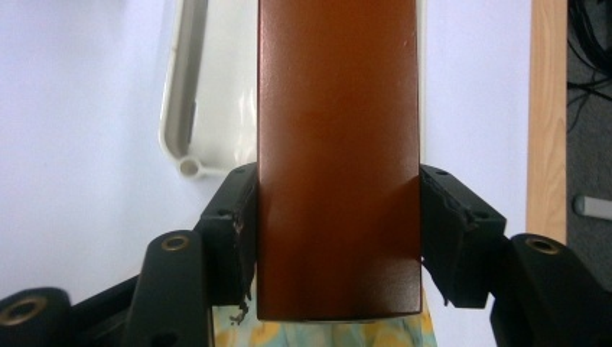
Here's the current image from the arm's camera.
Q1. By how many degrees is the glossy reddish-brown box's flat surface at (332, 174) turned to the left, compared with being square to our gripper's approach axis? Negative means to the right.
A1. 0

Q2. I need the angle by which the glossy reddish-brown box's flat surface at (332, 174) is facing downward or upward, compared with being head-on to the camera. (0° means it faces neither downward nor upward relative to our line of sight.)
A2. 4° upward

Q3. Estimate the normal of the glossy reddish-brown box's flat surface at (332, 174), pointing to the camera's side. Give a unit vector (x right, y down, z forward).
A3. (0.01, -0.07, -1.00)

